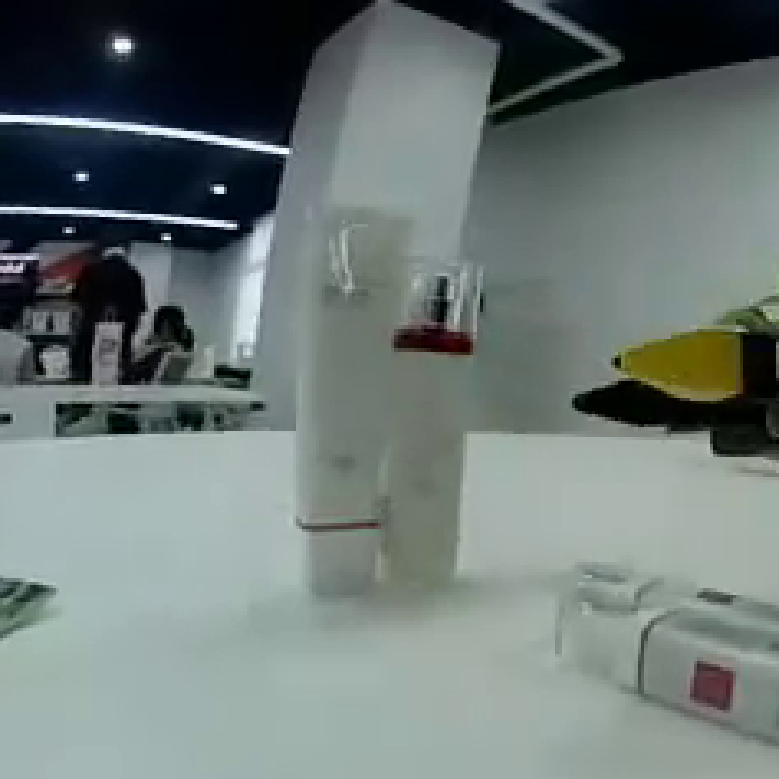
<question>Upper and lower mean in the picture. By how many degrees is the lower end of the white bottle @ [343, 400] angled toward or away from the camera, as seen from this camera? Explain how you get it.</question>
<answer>Ends: lower [339, 593]; upper [363, 210]
Axis, upper to lower (right, down, forward): (-0.06, 1.00, 0.00)
Result: 1 degree away from the camera.</answer>
